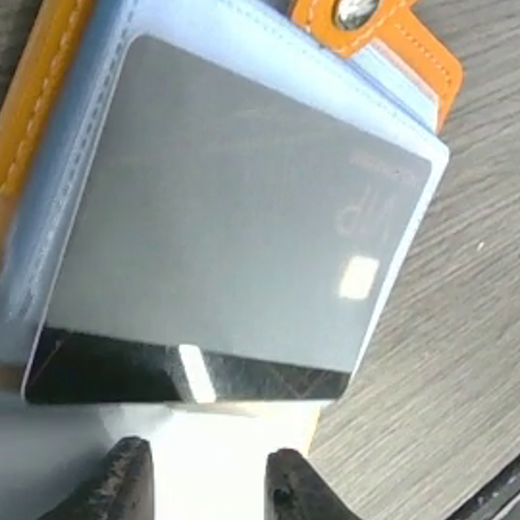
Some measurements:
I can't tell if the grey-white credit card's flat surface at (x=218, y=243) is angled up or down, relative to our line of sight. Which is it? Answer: down
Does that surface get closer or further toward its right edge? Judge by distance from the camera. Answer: further
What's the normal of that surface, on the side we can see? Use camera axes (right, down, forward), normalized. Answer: (0.68, 0.32, -0.66)
